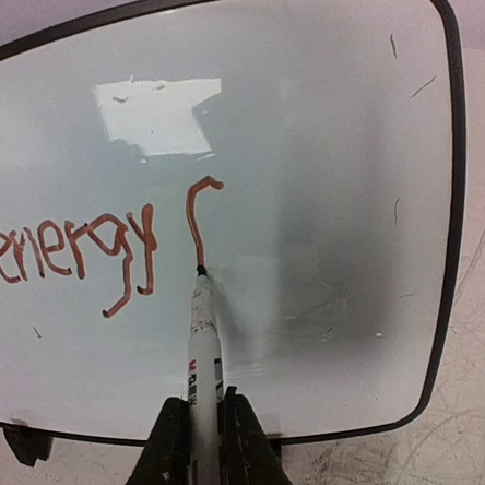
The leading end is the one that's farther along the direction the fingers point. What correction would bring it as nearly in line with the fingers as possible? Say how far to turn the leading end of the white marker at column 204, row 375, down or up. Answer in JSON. {"turn": "up", "degrees": 7}
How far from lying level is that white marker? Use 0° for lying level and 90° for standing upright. 33 degrees
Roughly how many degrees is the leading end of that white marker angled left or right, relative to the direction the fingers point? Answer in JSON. {"direction": "left", "degrees": 1}
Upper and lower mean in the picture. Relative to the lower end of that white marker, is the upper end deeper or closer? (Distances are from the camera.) deeper
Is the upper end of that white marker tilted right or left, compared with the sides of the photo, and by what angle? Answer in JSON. {"direction": "left", "degrees": 1}
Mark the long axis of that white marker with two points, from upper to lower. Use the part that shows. column 203, row 267 and column 207, row 484
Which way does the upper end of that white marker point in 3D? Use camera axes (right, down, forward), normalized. [-0.11, -0.37, 0.92]
